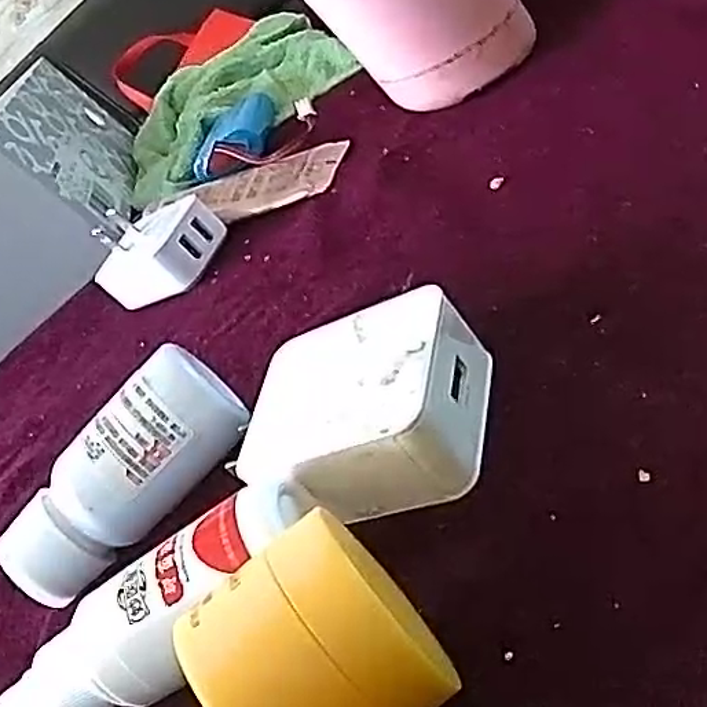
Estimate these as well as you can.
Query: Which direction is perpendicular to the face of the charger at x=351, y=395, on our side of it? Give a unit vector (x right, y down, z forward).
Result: x=-0.58, y=-0.65, z=-0.49
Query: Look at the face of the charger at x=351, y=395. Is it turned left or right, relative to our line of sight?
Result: left
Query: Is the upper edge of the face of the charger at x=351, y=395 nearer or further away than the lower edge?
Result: further away
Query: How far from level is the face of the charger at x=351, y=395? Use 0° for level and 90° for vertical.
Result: 1 degree
